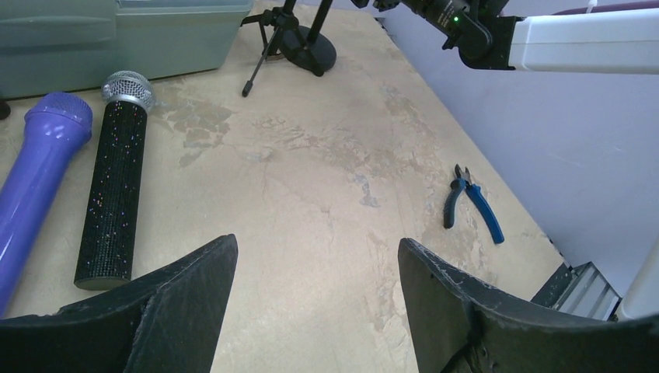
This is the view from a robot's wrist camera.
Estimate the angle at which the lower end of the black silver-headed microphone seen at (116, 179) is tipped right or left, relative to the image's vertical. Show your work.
Ends: lower (103, 289); upper (130, 71)
Result: Left by 7 degrees.
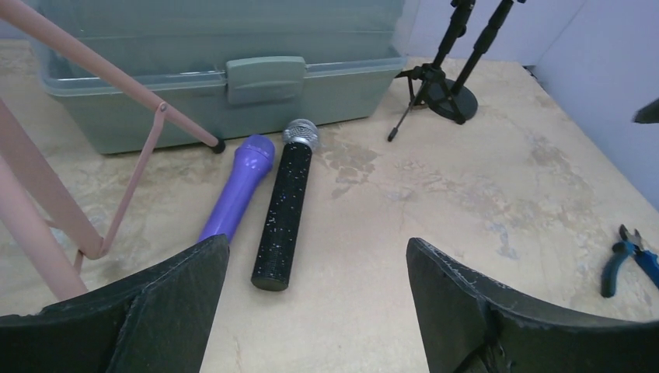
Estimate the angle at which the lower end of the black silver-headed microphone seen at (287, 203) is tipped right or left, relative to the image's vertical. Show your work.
Ends: lower (267, 290); upper (306, 119)
Result: Left by 13 degrees.
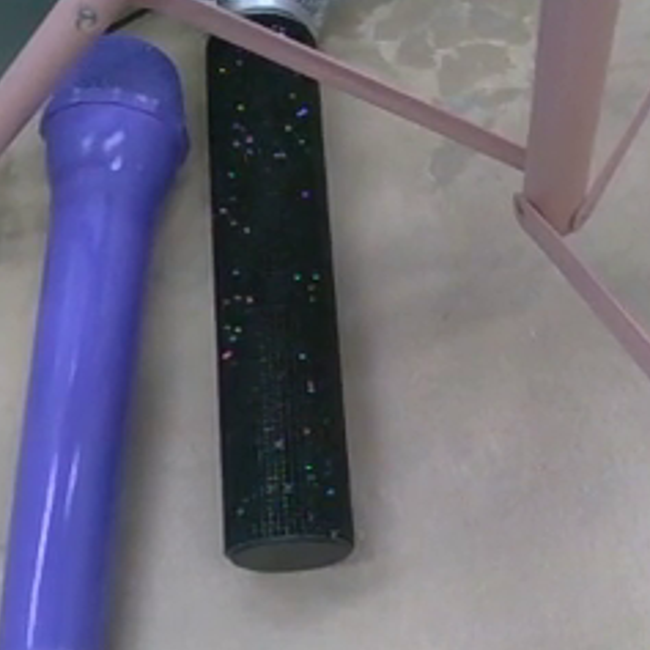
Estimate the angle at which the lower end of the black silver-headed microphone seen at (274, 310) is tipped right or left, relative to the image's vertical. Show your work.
Ends: lower (289, 570); upper (259, 38)
Result: Right by 3 degrees.
